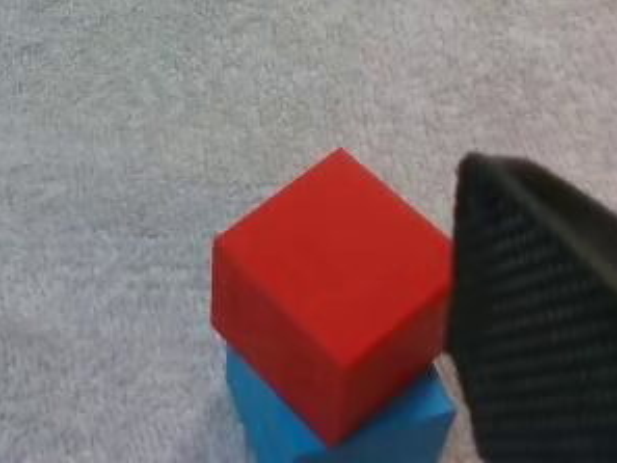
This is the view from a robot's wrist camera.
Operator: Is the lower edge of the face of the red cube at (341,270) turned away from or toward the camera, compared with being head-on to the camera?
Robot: toward the camera
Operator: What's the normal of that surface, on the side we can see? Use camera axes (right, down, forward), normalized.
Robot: [0.06, -0.55, -0.83]
